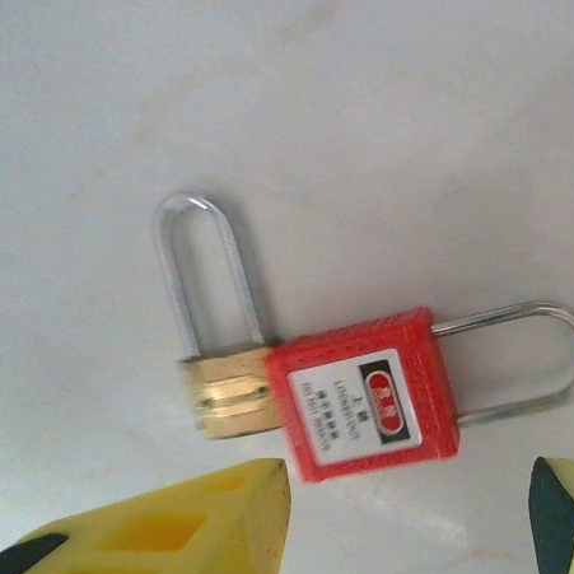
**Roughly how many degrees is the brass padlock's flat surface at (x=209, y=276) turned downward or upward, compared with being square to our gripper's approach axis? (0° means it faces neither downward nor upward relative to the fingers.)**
up by 16°

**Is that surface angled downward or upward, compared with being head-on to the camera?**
down

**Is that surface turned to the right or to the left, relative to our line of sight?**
left

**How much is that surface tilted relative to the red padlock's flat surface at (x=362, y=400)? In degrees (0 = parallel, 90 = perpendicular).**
0°

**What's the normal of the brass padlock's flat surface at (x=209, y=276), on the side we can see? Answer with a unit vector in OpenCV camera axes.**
x=-0.37, y=0.14, z=-0.92

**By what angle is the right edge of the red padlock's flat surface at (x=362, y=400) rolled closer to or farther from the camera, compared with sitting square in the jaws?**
closer by 8°

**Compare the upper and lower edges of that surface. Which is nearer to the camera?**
upper

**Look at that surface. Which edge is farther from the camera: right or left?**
left

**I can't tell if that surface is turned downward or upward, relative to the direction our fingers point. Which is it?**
up

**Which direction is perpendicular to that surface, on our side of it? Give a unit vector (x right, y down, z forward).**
x=-0.36, y=0.15, z=-0.92

